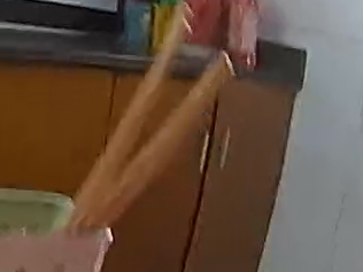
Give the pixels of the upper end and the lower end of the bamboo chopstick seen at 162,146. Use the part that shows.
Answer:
229,58 and 90,230
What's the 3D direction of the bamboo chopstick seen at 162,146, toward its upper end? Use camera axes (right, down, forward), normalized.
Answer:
[0.66, -0.75, -0.02]
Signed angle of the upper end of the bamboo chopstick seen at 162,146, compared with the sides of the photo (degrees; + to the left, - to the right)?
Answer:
-39
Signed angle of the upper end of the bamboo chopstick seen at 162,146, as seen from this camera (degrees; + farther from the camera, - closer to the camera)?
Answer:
-3
